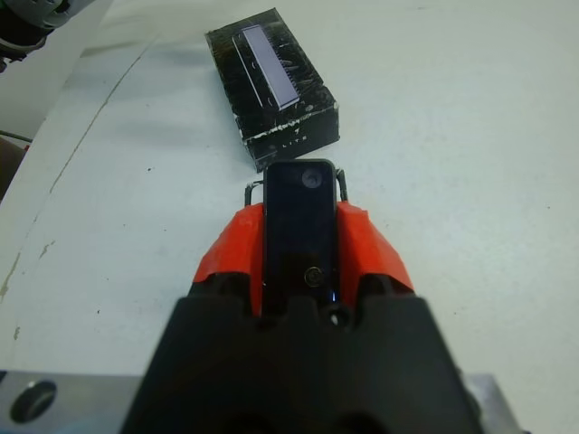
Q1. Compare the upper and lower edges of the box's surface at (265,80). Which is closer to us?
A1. the lower edge

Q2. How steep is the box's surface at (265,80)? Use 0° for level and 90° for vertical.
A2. 1 degree

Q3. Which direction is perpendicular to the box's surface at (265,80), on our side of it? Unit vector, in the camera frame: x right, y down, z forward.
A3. (-0.17, -0.45, -0.87)

